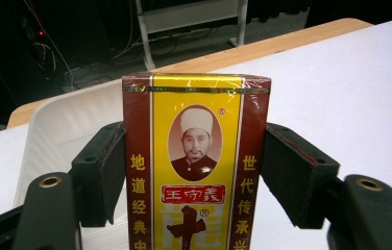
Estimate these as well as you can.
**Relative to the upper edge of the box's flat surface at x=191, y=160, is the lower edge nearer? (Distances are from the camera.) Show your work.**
Normal (right, down, forward): (0.10, 0.19, -0.98)
Result: no

